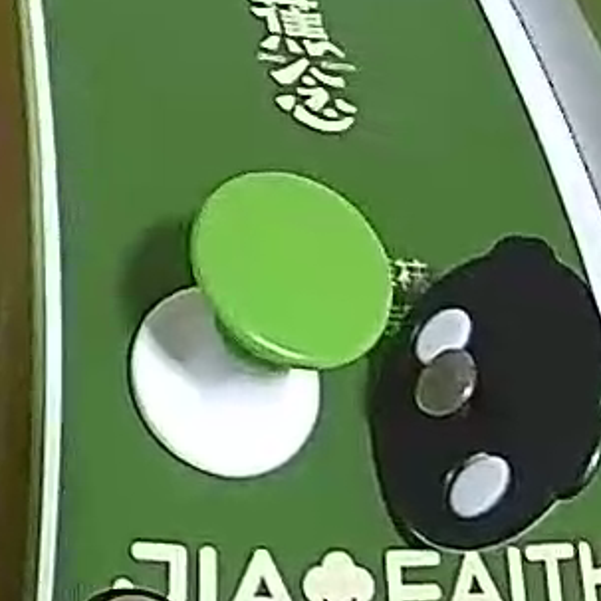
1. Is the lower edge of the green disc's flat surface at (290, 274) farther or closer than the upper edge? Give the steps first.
Normal (right, down, forward): (0.40, -0.56, -0.73)
Result: Closer.
